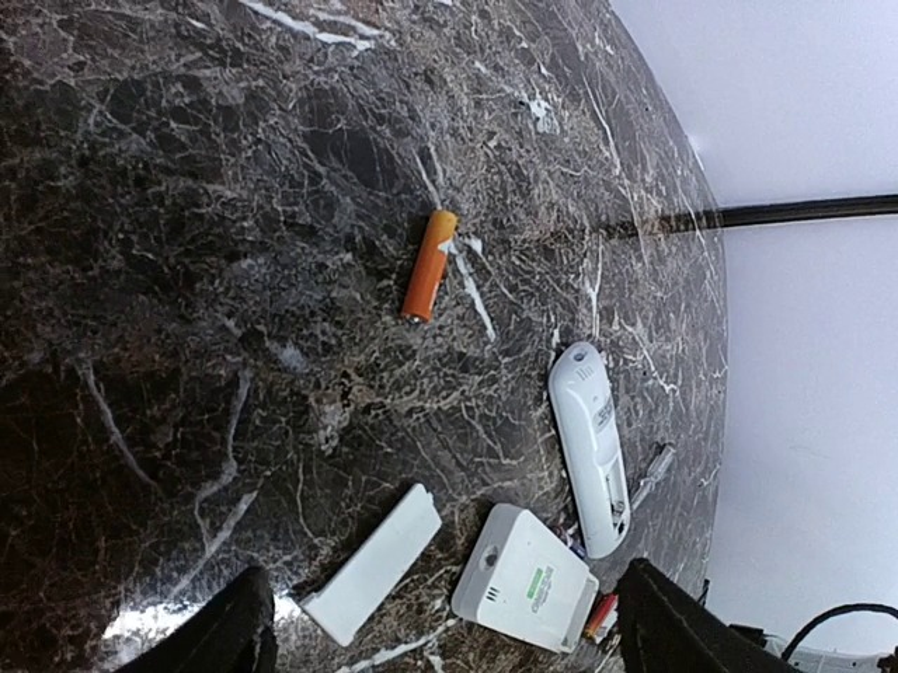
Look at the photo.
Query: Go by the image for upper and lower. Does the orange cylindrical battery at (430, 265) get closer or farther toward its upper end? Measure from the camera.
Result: farther
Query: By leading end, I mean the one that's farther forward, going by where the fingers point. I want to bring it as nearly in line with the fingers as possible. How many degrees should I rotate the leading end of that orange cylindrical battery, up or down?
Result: turn it 50° down
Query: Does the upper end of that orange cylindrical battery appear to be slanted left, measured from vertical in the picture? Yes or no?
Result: no
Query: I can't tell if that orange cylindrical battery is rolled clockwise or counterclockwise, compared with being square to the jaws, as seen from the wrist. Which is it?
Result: clockwise
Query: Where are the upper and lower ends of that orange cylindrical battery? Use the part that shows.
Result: (446, 211) and (414, 320)
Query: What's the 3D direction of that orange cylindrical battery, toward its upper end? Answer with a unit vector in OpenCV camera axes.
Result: [0.25, -0.93, 0.27]
